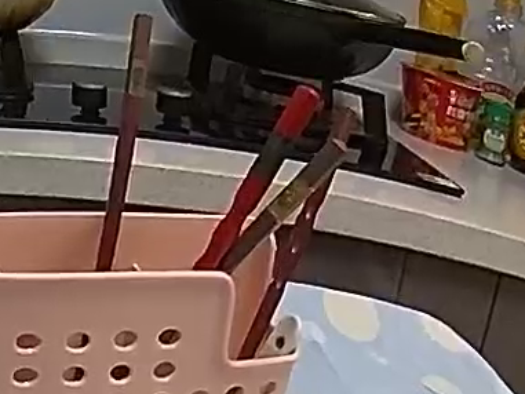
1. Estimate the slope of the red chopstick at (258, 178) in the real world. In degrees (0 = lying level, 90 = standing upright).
67 degrees.
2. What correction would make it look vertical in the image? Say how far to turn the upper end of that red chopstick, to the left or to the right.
Turn it to the left by 31 degrees.
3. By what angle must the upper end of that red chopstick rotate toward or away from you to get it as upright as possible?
Turn it toward me by 9 degrees.
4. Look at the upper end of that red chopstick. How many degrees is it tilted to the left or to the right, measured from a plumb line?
To the right by 22 degrees.
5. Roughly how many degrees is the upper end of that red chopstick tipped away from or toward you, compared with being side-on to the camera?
Toward me by 5 degrees.
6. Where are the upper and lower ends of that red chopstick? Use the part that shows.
(312, 85) and (201, 271)
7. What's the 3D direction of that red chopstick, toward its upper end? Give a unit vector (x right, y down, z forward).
(0.55, -0.83, -0.10)
